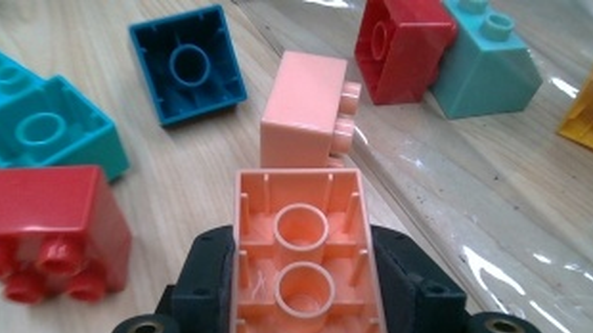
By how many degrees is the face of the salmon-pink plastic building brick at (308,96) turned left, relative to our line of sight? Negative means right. -7
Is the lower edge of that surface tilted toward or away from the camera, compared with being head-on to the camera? toward
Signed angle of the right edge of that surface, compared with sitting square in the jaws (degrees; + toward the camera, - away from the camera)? 0
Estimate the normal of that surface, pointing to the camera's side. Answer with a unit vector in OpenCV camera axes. x=0.06, y=-0.65, z=-0.76
